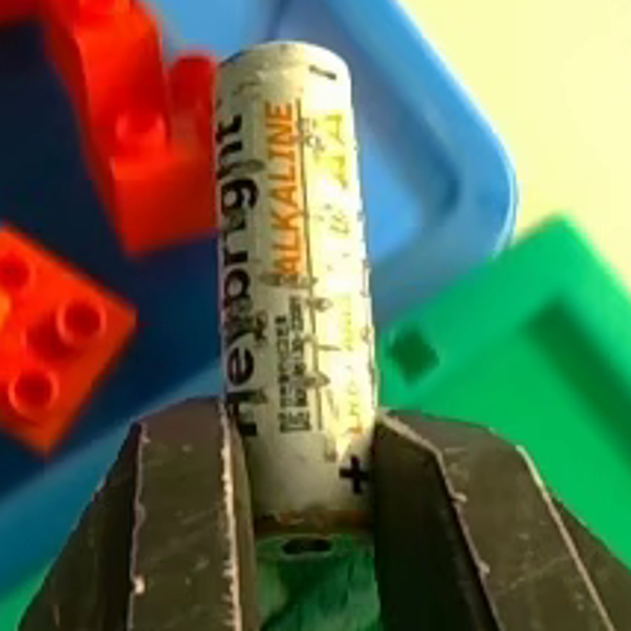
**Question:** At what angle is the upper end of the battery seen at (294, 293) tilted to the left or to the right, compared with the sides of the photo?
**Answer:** left by 5°

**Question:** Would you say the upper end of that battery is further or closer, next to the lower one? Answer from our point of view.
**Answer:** further

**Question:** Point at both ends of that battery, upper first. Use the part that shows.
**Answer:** (270, 42) and (318, 535)

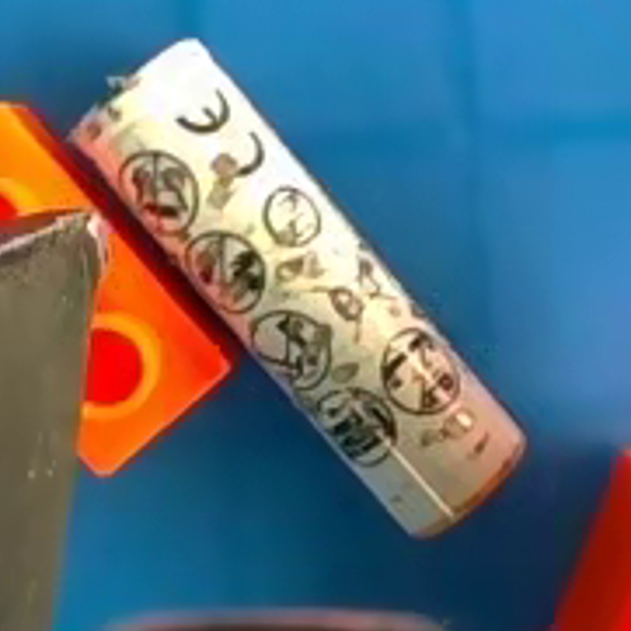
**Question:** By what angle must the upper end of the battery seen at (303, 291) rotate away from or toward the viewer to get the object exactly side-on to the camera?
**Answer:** turn it away from the viewer by 5°

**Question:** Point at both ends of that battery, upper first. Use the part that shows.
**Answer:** (123, 79) and (481, 502)

